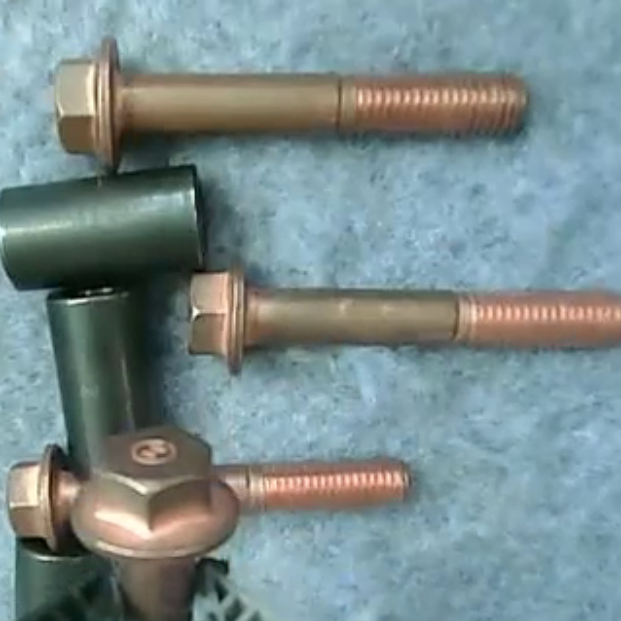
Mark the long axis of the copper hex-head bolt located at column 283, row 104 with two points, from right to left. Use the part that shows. column 527, row 103 and column 54, row 104
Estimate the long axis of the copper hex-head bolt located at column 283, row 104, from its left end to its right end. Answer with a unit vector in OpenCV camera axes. (0.99, 0.02, 0.14)
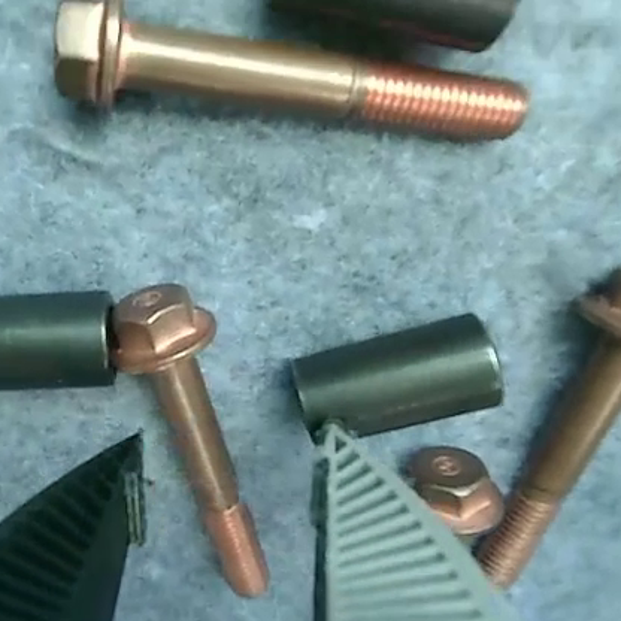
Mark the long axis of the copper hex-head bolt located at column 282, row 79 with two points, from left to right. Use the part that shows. column 54, row 42 and column 524, row 118
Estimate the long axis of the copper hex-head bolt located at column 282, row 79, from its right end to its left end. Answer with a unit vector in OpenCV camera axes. (-0.93, -0.11, -0.35)
